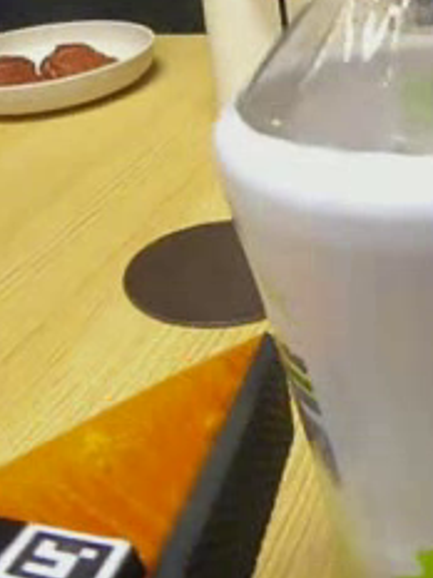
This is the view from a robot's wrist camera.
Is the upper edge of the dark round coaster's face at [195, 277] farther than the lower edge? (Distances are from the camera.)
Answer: yes
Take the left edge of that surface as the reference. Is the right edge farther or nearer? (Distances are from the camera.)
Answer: nearer
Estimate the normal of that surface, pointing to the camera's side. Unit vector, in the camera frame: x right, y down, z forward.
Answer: x=-0.16, y=-0.80, z=-0.58
